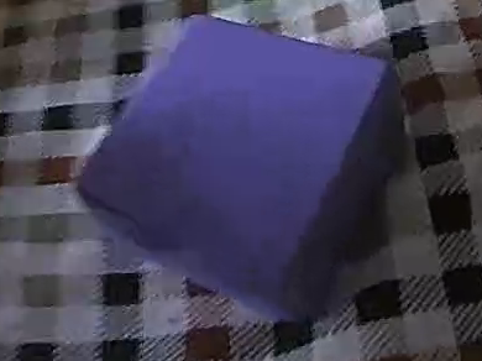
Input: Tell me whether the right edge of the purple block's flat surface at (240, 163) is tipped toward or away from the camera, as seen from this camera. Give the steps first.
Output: Normal (right, down, forward): x=-0.19, y=-0.48, z=-0.86
Result: Toward
